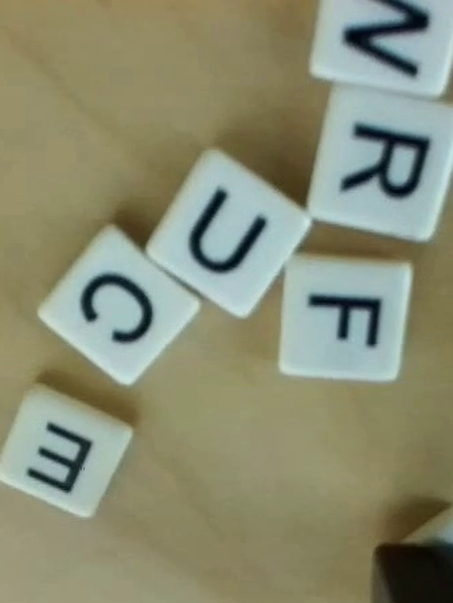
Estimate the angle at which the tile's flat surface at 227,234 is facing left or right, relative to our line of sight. 4° left
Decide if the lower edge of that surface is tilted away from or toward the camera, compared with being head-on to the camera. away from the camera
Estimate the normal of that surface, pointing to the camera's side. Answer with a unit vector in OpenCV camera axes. x=-0.06, y=0.29, z=-0.96
